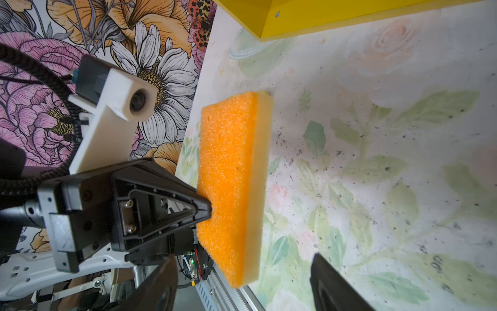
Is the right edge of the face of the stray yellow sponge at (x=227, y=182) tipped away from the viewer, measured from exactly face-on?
No
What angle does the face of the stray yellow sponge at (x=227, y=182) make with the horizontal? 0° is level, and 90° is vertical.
7°
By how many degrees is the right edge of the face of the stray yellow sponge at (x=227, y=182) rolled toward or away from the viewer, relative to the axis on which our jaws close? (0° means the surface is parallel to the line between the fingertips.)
Toward the viewer by 49°
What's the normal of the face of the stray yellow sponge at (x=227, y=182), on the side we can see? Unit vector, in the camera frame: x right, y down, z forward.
x=-0.74, y=-0.05, z=-0.68
